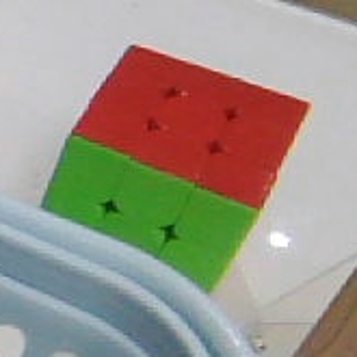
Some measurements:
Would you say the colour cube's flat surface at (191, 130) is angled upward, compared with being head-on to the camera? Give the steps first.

Normal (right, down, forward): [0.31, -0.74, -0.60]
Result: Yes

